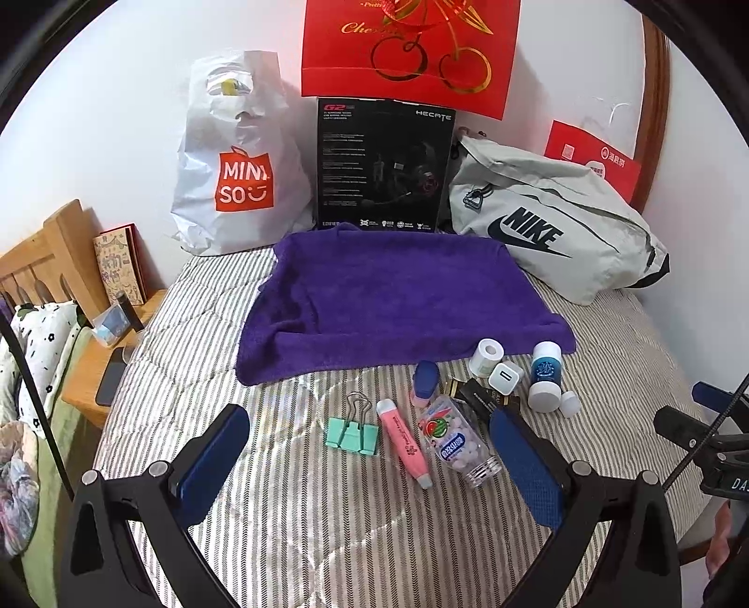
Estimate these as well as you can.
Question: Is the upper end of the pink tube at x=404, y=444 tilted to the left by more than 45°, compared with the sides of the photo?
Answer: No.

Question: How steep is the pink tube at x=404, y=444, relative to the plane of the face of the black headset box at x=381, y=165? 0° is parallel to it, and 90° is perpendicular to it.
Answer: 70°.

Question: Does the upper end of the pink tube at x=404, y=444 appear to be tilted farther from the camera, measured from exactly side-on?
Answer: Yes.

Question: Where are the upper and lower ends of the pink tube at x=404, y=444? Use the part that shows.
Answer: x=381, y=399 and x=428, y=488

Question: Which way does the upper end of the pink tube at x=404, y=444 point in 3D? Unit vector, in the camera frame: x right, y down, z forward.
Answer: x=-0.41, y=-0.63, z=0.66

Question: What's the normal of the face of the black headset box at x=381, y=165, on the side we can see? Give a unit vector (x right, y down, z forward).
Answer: x=0.07, y=0.67, z=-0.74

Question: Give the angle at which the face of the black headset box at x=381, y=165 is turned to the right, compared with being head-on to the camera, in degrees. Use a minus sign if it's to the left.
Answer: 6

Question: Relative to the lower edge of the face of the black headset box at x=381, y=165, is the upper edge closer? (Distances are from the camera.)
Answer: Yes.

